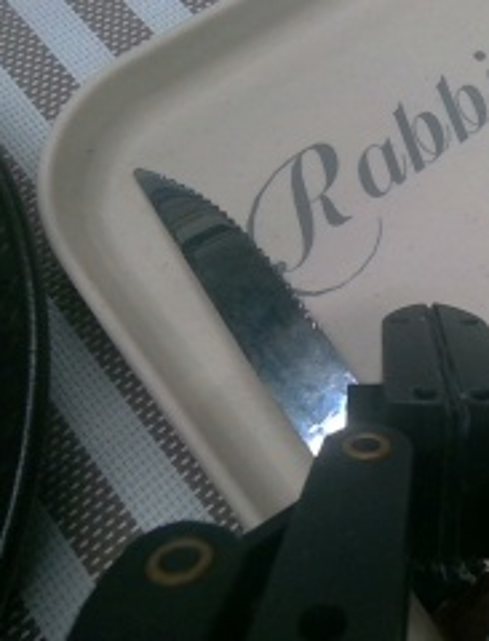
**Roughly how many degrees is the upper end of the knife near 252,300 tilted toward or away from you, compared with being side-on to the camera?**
away by 24 degrees

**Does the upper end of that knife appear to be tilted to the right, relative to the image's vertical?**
no

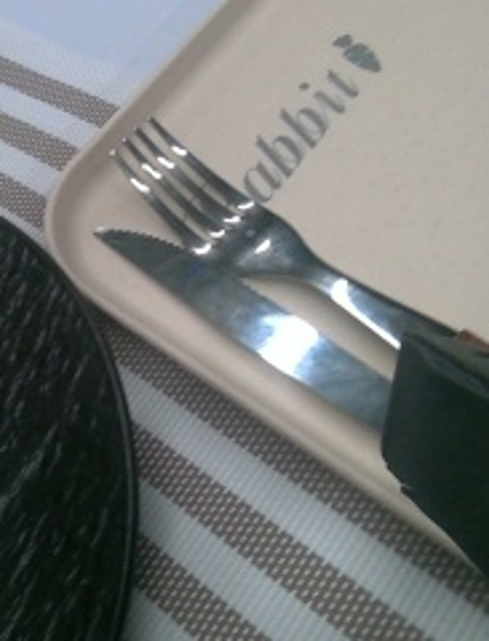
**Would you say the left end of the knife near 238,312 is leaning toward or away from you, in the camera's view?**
away

